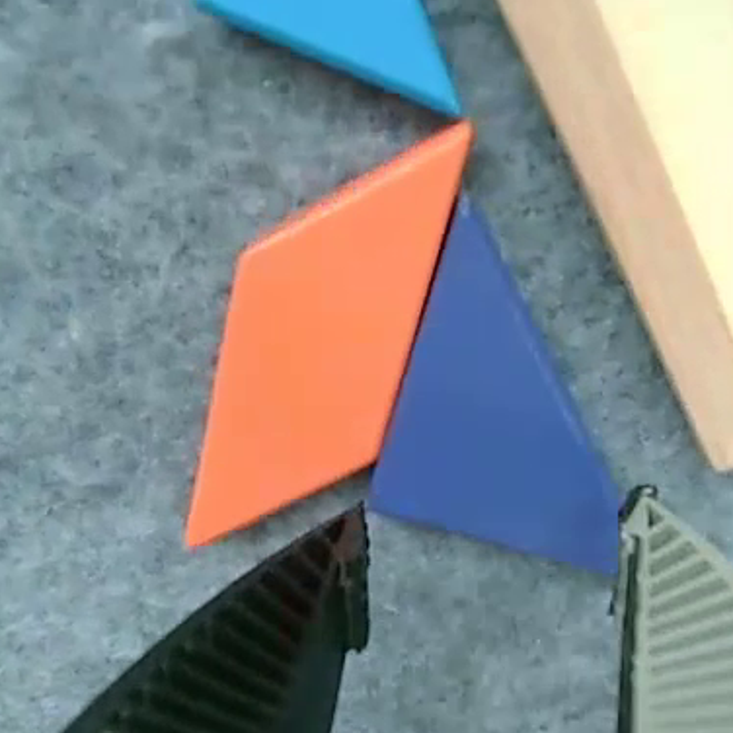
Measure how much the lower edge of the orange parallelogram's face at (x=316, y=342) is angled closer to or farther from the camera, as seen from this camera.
20 degrees farther from the camera.
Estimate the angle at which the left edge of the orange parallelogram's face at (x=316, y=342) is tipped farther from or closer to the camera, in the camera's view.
8 degrees farther from the camera.
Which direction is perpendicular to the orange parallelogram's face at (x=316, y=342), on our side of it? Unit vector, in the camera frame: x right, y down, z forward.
(-0.08, 0.36, -0.93)
